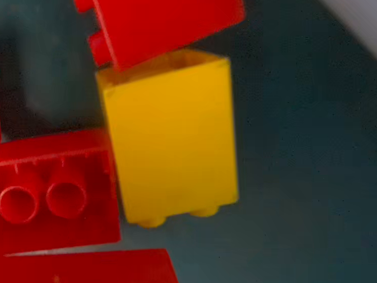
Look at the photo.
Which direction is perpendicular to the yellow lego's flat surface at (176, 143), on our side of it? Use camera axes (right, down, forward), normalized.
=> x=0.34, y=0.29, z=-0.89
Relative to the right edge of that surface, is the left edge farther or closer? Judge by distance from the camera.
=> Closer
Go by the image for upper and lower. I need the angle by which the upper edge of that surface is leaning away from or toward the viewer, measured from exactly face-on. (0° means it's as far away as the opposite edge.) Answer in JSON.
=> {"direction": "toward", "degrees": 18}
